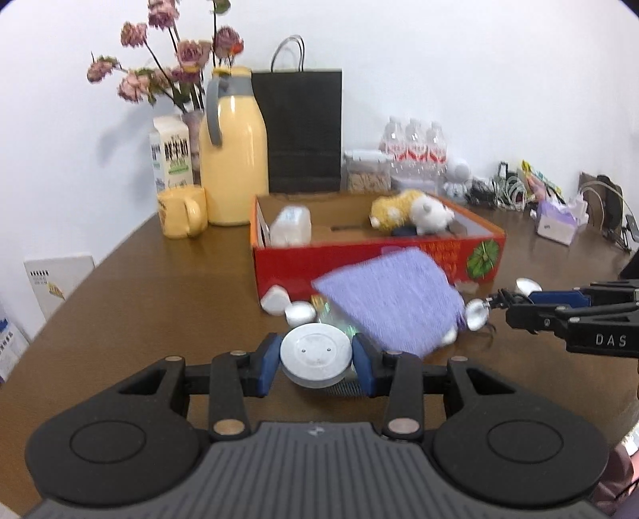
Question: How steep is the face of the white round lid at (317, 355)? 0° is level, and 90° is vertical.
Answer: 15°

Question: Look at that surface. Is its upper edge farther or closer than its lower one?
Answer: Farther

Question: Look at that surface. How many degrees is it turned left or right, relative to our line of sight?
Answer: 0°

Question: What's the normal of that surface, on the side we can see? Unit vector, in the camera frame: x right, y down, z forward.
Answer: x=0.00, y=-0.76, z=-0.65

